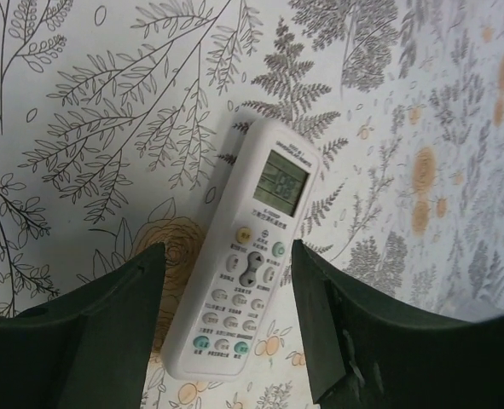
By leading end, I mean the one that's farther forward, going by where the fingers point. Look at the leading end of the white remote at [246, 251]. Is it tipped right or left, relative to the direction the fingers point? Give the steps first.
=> Ends: upper [291, 126]; lower [197, 387]
Axis, lower to upper (right, down, forward): x=0.34, y=-0.94, z=0.10
Fingers: x=-0.03, y=-0.76, z=0.65
Result: right
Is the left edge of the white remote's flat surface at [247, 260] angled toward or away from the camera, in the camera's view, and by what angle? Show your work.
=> Normal (right, down, forward): x=0.60, y=0.14, z=-0.79
Result: 37° toward
